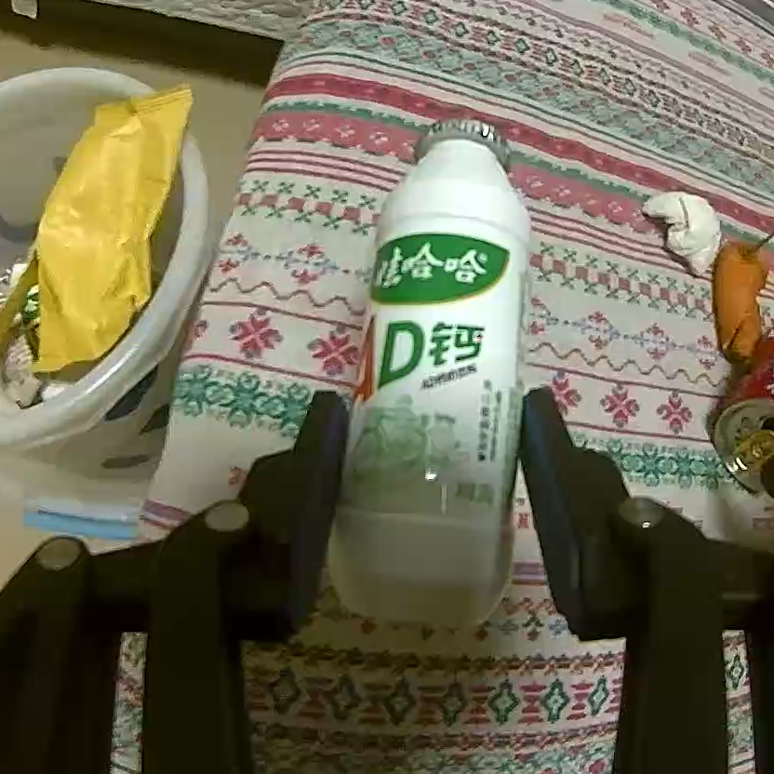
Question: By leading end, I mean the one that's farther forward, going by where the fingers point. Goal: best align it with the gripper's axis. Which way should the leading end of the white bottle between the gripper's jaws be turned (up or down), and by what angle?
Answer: turn it down by 51°

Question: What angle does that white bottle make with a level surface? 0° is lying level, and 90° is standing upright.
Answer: 6°

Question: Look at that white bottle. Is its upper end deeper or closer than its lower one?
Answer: deeper

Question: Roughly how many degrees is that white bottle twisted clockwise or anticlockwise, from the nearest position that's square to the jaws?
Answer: clockwise by 7°

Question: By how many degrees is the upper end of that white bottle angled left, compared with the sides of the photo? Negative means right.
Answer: -5

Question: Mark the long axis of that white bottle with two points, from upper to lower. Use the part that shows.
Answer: (464, 119) and (417, 623)

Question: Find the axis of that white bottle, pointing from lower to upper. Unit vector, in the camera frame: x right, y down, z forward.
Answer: [0.12, -0.97, 0.20]

